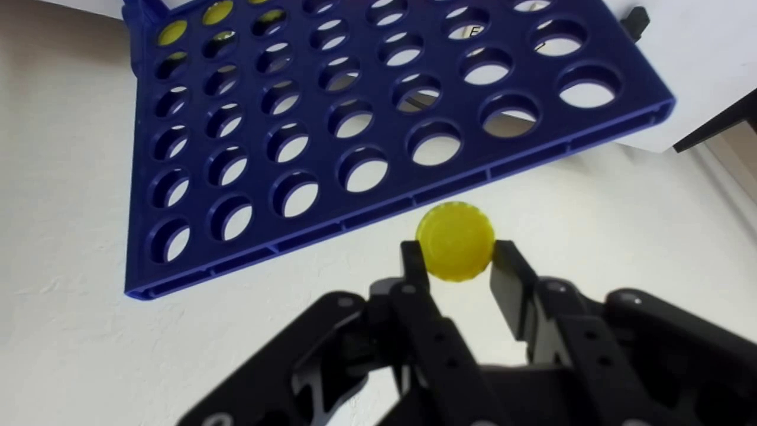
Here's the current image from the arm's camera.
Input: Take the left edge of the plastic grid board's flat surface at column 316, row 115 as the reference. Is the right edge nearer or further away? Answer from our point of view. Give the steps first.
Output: Normal (right, down, forward): (-0.30, -0.40, -0.87)
Result: nearer
